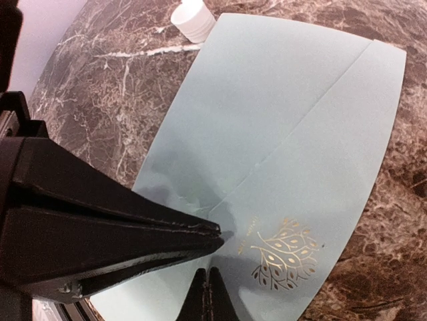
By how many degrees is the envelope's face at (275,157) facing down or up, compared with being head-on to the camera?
15 degrees up
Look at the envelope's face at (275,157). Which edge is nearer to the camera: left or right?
the right edge
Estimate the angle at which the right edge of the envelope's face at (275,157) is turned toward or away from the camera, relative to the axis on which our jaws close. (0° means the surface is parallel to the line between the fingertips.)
29 degrees toward the camera
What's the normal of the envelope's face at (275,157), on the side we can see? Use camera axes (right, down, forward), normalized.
[-0.47, -0.24, -0.85]
